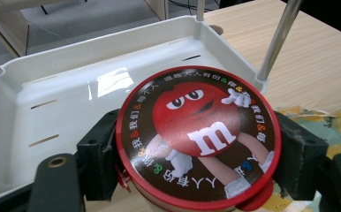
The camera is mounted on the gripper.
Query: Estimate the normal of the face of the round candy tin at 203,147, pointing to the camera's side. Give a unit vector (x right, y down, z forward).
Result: [-0.03, -0.59, -0.81]
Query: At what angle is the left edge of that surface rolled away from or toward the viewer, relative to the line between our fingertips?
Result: 0°
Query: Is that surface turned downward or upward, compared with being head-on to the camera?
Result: upward
